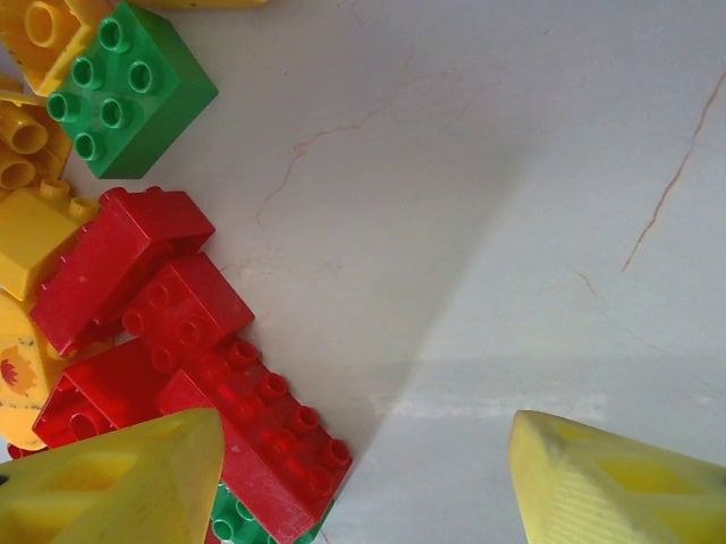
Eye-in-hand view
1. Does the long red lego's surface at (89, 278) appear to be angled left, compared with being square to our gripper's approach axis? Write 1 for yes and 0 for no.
1
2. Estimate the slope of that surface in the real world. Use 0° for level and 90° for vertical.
2 degrees.
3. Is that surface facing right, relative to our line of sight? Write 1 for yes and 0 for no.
0
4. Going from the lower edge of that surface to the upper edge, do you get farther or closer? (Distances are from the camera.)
Closer.
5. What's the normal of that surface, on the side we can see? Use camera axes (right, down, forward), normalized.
x=-0.29, y=0.22, z=-0.93
